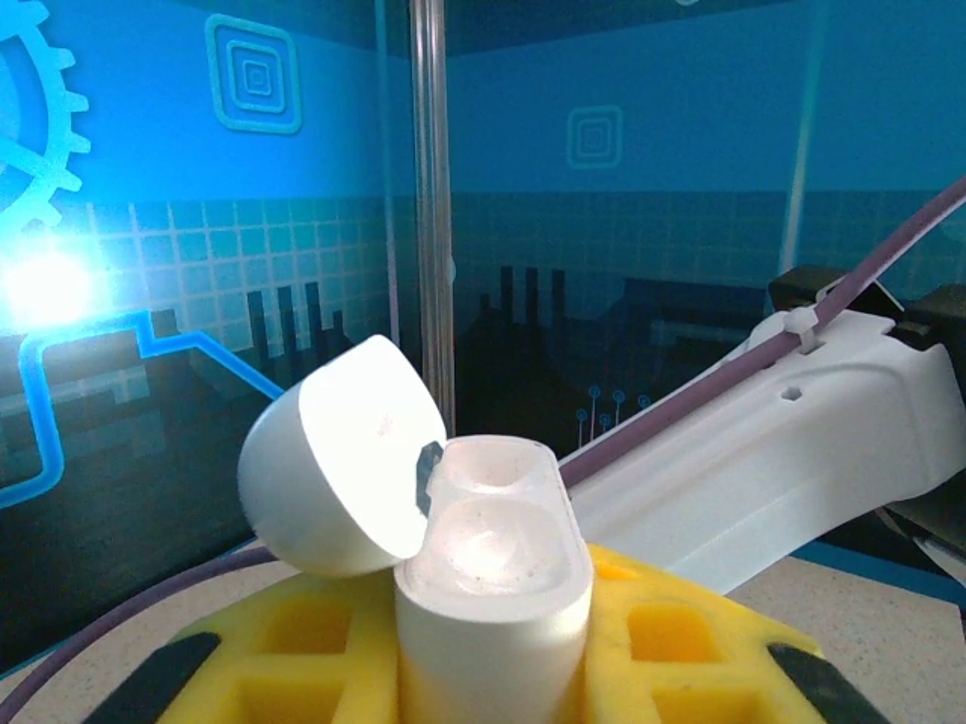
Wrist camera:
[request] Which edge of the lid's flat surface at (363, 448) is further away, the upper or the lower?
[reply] Upper
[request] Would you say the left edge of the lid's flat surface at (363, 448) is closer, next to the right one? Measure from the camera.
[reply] Yes
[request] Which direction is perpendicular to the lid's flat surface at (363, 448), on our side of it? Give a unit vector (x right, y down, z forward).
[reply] x=0.81, y=-0.55, z=-0.22
